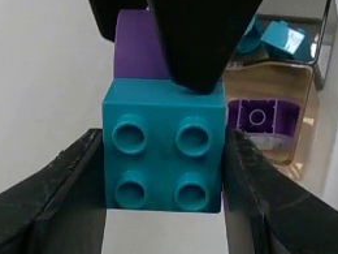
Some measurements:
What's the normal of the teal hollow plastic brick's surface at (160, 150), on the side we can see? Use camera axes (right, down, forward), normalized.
x=-0.06, y=0.33, z=-0.94
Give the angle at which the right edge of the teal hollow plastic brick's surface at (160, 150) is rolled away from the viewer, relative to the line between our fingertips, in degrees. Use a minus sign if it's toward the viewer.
-2
